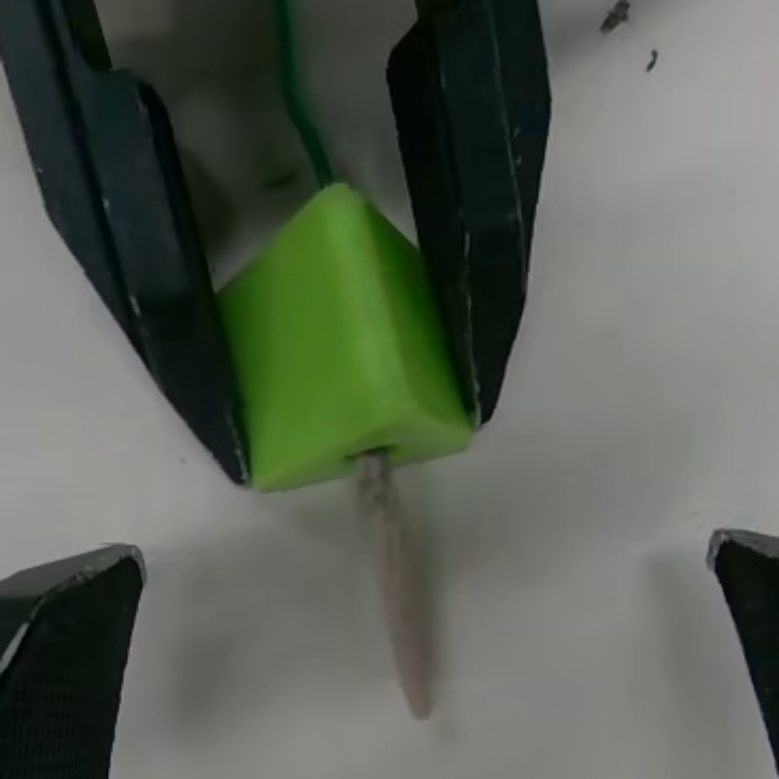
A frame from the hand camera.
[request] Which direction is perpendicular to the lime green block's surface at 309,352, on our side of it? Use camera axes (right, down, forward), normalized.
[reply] (-0.67, 0.01, -0.74)
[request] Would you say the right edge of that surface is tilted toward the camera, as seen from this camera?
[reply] Yes
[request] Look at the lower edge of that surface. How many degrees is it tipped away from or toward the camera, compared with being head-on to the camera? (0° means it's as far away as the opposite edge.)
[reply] Toward by 2°
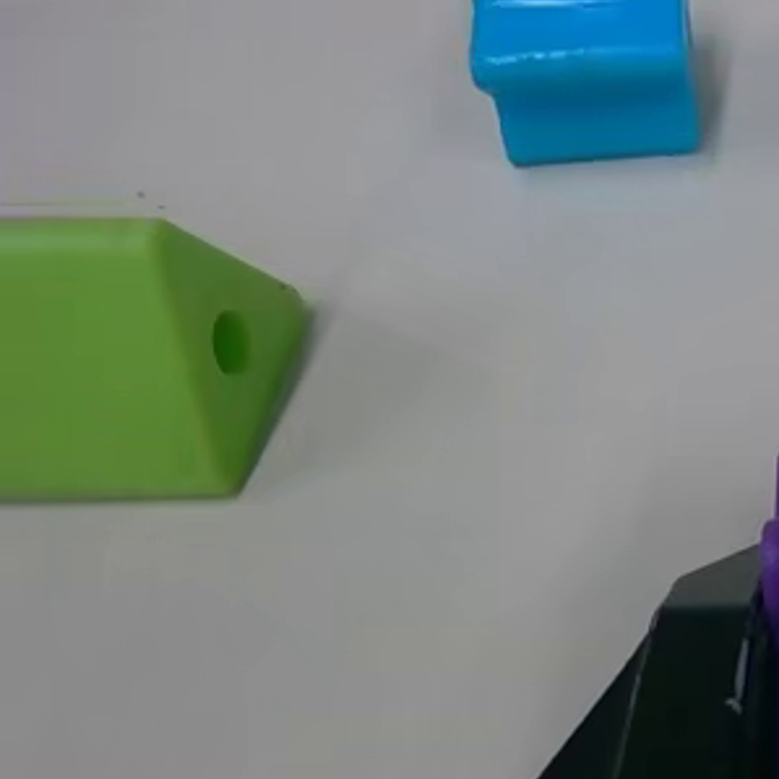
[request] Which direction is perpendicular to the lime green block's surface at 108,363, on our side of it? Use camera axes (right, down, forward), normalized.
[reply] (-0.40, 0.30, -0.87)
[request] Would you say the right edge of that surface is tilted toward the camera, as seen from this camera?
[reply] Yes
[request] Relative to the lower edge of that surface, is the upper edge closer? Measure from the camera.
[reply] Yes
